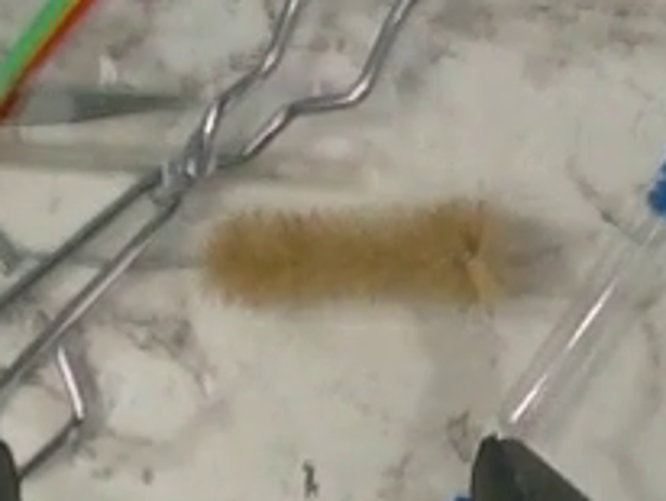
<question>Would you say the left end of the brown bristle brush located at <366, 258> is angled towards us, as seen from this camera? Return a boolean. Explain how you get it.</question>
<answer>Ends: left <202, 261>; right <531, 255>
Axis, right to left (right, down, forward): (-0.91, 0.02, 0.41)
Result: False</answer>
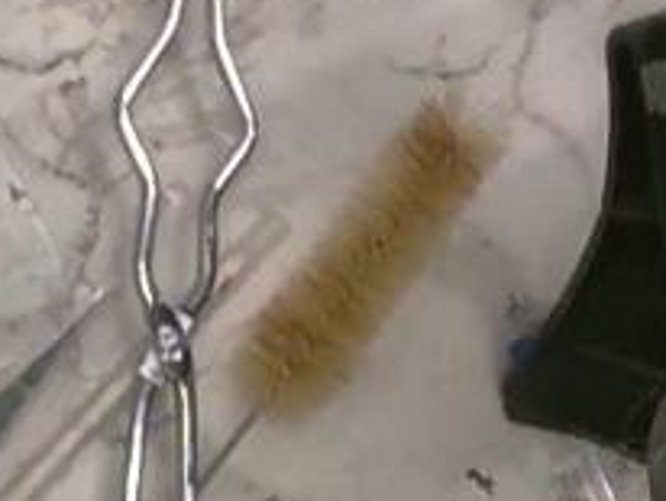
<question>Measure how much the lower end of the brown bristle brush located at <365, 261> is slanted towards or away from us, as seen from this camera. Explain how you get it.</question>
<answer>Ends: lower <262, 413>; upper <469, 108>
Axis, upper to lower (right, down, forward): (-0.52, 0.75, -0.41)
Result: Towards by 25°.</answer>
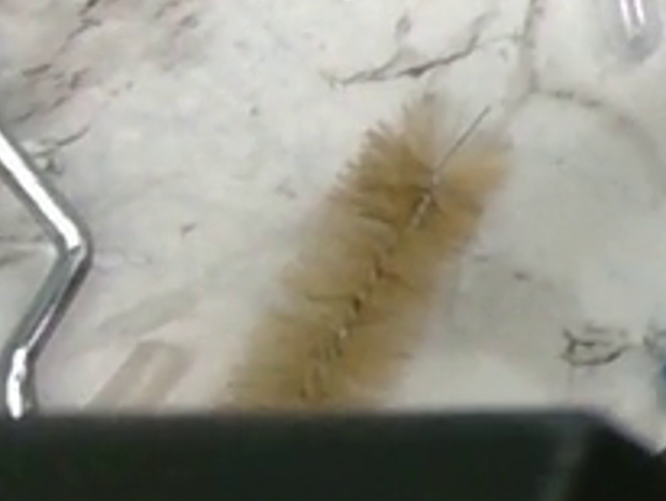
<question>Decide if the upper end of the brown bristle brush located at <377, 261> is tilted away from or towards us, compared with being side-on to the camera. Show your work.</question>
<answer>Ends: upper <461, 112>; lower <285, 422>
Axis, lower to upper (right, down, forward): (0.41, -0.86, 0.30)
Result: Away.</answer>
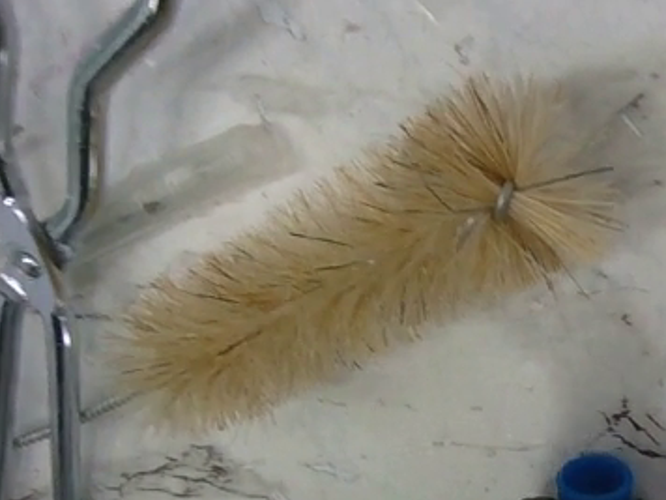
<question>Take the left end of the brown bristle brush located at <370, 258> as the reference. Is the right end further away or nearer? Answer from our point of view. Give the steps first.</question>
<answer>Ends: right <588, 133>; left <132, 397>
Axis, left to right (right, down, forward): (0.68, -0.44, -0.58)
Result: Nearer.</answer>
